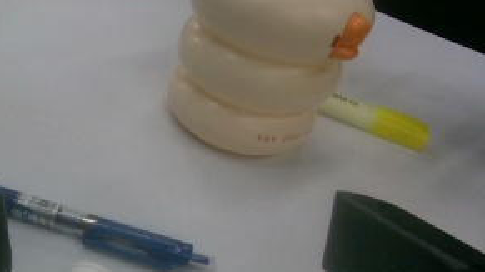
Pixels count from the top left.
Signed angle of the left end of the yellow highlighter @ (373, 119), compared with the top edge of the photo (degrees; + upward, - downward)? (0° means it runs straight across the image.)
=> 19
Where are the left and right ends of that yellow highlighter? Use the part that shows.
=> (323, 101) and (430, 138)
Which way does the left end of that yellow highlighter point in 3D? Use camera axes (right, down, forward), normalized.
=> (-0.92, -0.38, -0.01)
